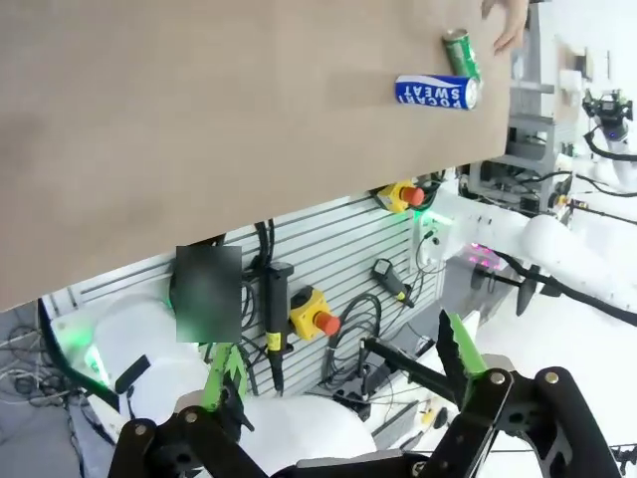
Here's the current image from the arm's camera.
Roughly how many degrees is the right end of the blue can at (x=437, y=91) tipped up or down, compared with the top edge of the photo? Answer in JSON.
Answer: {"direction": "down", "degrees": 4}
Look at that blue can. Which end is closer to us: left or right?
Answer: Right.
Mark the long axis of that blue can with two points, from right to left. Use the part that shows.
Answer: (x=479, y=94) and (x=395, y=89)
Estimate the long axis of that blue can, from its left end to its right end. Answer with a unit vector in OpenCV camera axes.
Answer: [0.68, 0.27, -0.68]
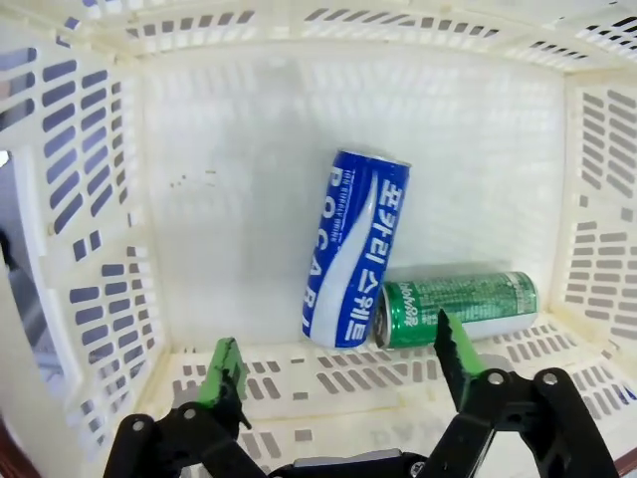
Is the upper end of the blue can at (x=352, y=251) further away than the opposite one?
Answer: No.
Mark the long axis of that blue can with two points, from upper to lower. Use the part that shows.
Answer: (x=374, y=156) and (x=328, y=347)
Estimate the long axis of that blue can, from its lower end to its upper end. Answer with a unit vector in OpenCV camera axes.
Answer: [0.20, -0.95, -0.24]
